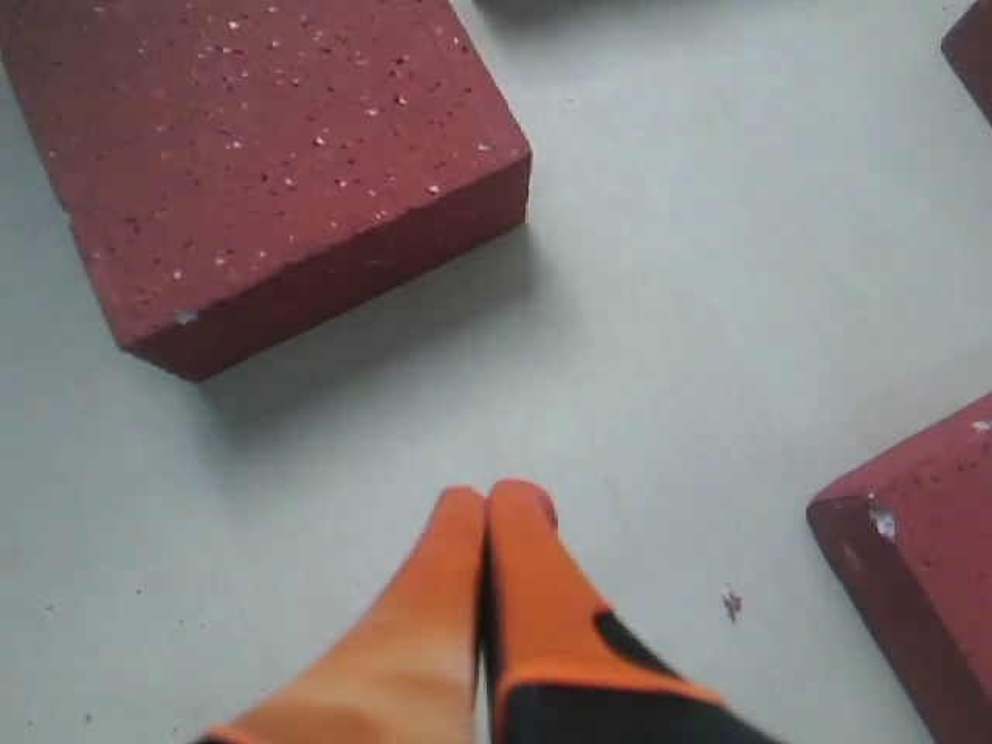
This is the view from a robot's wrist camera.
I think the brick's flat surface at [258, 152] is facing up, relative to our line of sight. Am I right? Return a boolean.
true
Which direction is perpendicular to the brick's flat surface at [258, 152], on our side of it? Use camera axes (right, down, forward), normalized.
x=0.00, y=-0.17, z=-0.99
